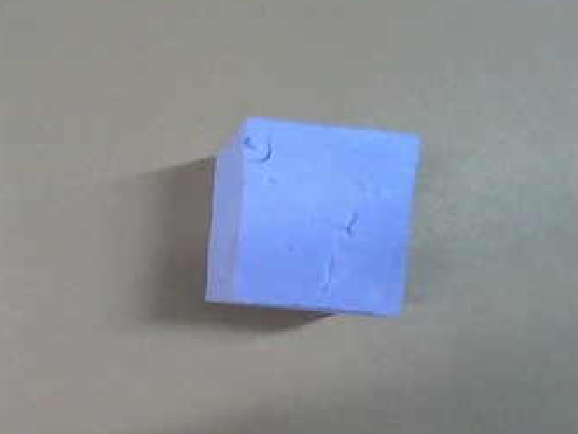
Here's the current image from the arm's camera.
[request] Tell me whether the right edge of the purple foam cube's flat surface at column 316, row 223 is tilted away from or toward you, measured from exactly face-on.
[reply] away from me
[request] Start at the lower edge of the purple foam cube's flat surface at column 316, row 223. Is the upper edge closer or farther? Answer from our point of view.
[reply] farther
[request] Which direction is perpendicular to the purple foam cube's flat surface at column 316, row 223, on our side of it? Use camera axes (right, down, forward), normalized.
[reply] x=0.28, y=-0.15, z=-0.95
